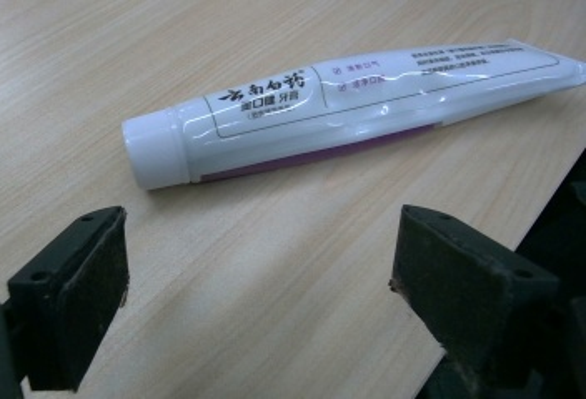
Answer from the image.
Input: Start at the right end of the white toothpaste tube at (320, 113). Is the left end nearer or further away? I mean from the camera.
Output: Nearer
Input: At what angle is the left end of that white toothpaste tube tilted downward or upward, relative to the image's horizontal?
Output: Downward by 13 degrees
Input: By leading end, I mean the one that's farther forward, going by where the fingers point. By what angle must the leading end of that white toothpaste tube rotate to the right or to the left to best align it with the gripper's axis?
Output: Turn it to the left by 75 degrees
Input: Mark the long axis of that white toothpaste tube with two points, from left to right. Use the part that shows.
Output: (129, 157) and (584, 51)
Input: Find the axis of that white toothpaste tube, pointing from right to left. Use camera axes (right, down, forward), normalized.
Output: (-0.91, 0.26, -0.33)
